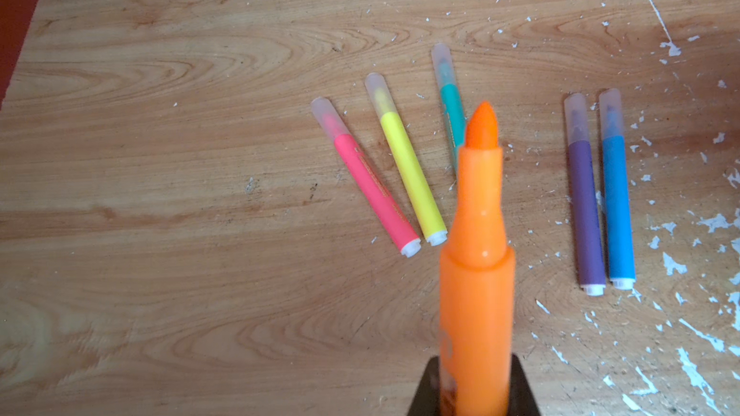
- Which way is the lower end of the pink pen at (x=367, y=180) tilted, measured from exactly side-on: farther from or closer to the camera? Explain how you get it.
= Ends: lower (x=415, y=253); upper (x=315, y=99)
Axis, upper to lower (right, down, forward): x=0.51, y=0.77, z=-0.39
Result: Closer to the camera.
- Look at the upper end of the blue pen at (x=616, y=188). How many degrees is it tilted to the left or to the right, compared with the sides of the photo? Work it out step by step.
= Ends: upper (x=611, y=89); lower (x=621, y=289)
Result: 3° to the left.
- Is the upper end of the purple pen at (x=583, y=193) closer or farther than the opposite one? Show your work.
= Ends: upper (x=574, y=94); lower (x=593, y=295)
Axis, lower to upper (right, down, forward): x=0.08, y=-0.97, z=0.23
Result: Farther.
